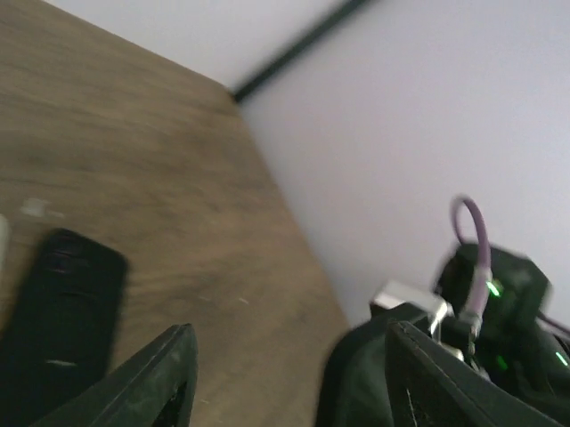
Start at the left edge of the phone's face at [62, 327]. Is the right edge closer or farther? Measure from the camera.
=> Farther.
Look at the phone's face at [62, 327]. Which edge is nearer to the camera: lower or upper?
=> Lower.
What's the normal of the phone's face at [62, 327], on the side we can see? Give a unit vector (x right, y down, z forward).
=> [0.79, -0.47, -0.40]
